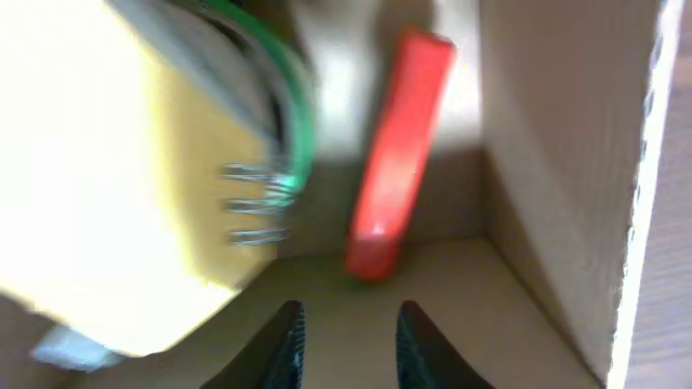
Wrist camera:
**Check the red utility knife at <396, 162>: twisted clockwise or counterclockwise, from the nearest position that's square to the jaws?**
Clockwise

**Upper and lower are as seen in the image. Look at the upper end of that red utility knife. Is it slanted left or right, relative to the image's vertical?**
Right

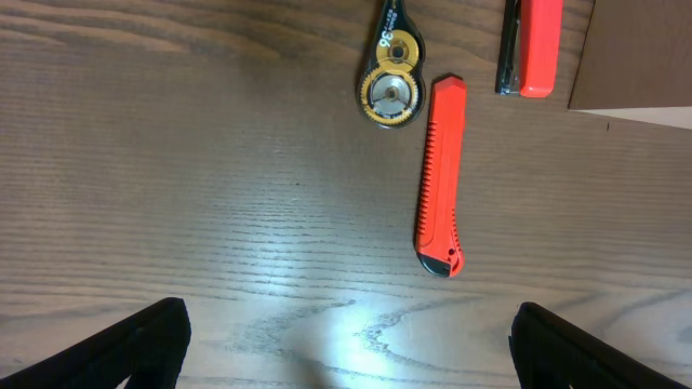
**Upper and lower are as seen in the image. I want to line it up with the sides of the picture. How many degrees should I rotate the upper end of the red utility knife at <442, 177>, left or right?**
Turn it left by 6°

